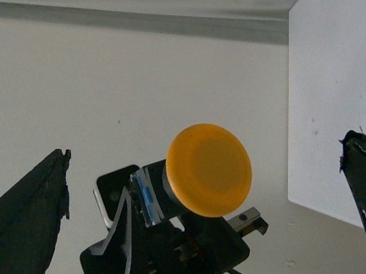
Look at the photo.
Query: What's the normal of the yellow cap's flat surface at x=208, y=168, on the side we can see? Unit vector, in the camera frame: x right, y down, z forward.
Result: [0.09, -0.35, -0.93]
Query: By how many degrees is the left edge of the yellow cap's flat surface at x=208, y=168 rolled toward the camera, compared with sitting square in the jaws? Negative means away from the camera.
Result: 2
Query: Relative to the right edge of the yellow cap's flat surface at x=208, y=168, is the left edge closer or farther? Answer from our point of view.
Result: closer
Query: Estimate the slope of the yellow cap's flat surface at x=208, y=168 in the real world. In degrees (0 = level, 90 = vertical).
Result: 88 degrees
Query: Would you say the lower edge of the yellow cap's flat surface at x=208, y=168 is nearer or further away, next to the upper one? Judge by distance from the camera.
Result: nearer
